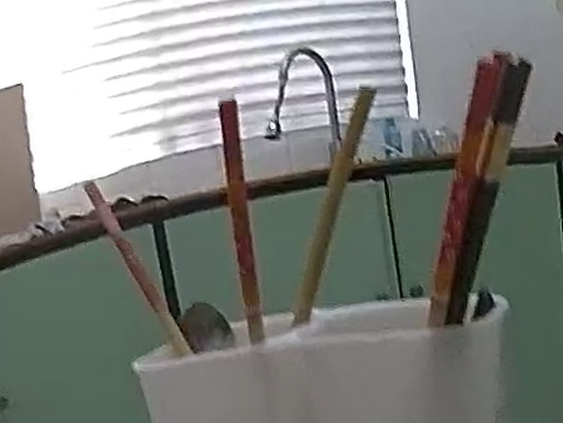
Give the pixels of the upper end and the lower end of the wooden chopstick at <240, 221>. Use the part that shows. <227, 99> and <258, 344>
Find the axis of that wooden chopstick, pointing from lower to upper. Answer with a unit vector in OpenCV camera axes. x=-0.11, y=-0.91, z=-0.40
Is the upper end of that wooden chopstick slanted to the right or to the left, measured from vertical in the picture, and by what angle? Left by 7°
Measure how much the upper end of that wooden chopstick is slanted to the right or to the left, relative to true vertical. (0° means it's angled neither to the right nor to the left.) Right by 2°
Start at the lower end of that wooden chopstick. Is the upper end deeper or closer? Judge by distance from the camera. Closer
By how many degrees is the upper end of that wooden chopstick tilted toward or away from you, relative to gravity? Toward by 25°
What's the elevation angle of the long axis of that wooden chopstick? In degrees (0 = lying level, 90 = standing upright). 65°
